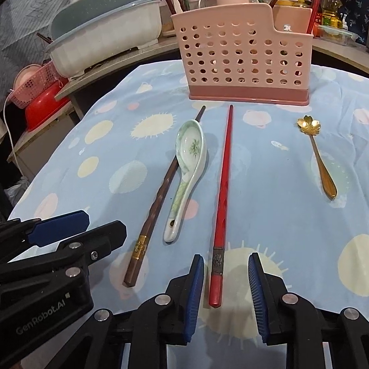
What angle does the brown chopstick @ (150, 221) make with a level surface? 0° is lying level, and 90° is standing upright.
1°
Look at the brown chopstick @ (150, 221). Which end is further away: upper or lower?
Upper
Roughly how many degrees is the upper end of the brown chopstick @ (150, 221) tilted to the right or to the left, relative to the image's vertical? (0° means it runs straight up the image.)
Right by 21°
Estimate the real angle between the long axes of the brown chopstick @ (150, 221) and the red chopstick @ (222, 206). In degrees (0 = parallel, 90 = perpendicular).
6°
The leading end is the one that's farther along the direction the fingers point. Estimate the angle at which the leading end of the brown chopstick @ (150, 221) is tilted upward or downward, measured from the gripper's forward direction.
Up by 41°
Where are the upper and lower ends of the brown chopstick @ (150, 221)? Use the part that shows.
(178, 157) and (127, 287)
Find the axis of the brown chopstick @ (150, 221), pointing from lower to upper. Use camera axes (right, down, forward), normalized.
[0.28, -0.74, 0.61]
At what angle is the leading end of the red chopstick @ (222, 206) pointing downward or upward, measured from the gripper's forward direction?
Up by 41°
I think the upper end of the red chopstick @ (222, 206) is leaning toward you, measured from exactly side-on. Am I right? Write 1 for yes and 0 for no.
0
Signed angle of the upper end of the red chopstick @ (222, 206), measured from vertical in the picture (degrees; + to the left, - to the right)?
-5
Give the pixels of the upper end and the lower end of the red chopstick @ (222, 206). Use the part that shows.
(231, 105) and (214, 308)
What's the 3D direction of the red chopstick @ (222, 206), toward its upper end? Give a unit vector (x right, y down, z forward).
[0.18, -0.75, 0.64]
